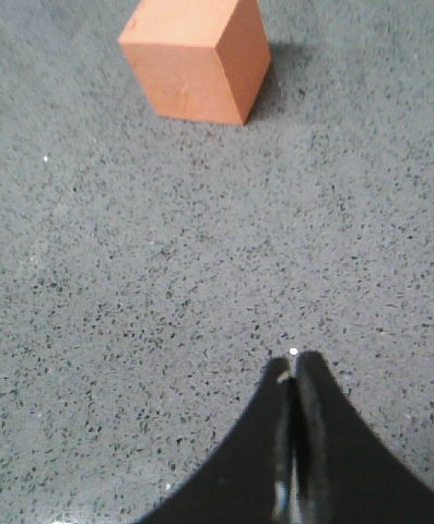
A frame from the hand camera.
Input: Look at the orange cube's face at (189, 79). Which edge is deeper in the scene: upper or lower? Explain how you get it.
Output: Normal (right, down, forward): [-0.34, 0.87, -0.37]
Result: The lower edge
